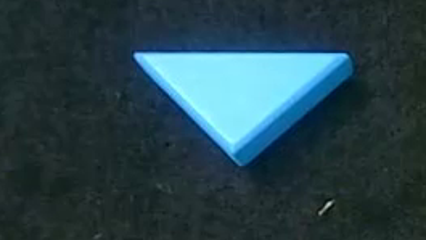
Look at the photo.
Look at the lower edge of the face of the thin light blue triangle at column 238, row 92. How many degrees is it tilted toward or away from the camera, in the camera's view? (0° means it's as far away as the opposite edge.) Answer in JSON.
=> {"direction": "toward", "degrees": 31}
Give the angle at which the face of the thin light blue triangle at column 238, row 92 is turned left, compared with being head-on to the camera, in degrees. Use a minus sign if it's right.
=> 19
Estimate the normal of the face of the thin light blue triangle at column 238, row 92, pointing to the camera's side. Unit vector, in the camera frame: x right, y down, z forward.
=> (-0.31, -0.46, -0.83)
